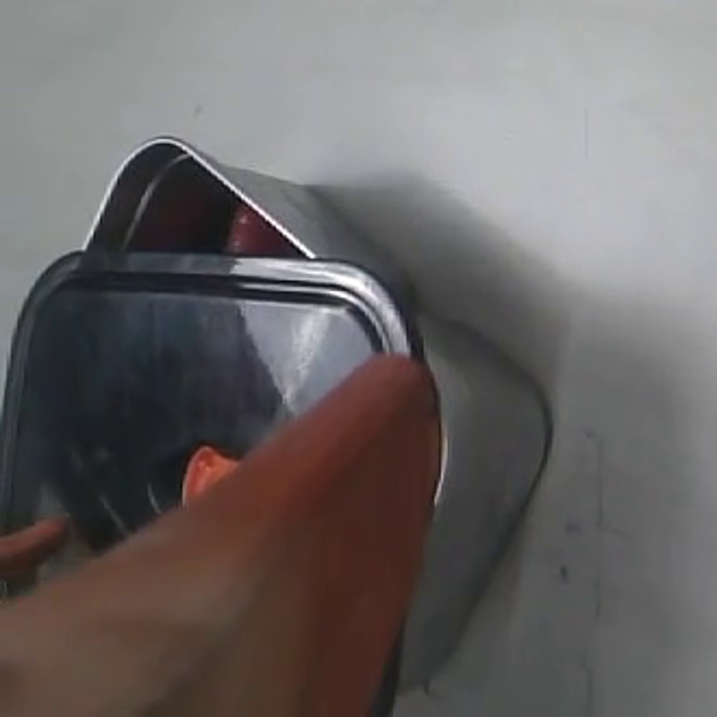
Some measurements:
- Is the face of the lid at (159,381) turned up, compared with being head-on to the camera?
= No.
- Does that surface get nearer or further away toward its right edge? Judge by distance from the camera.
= Nearer.
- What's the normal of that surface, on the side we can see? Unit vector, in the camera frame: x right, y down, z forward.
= x=-0.72, y=0.11, z=-0.69
